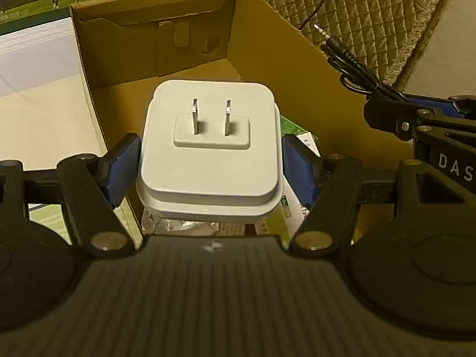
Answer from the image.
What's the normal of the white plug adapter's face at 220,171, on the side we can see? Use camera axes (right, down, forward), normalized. [0.07, -0.36, -0.93]
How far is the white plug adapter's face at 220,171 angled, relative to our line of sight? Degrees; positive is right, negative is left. 2
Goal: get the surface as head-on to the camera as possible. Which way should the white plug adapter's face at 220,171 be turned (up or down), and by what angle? Turn it down by 22°.
